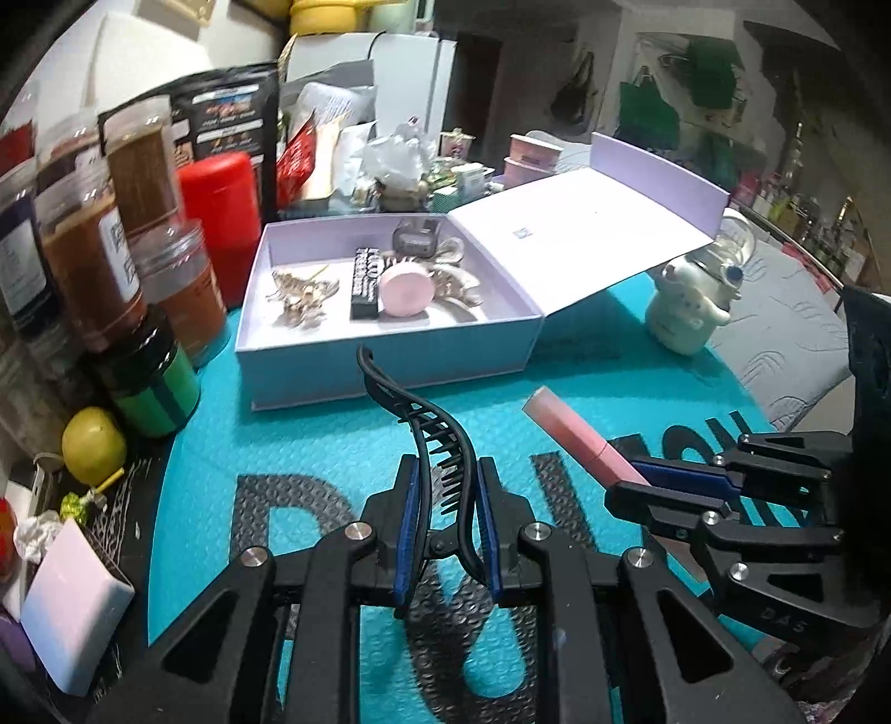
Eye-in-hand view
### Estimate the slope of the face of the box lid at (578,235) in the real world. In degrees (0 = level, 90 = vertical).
25°

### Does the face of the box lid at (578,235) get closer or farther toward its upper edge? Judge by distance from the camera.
farther

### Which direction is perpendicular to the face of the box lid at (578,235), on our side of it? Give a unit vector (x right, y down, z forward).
x=-0.27, y=-0.59, z=-0.76

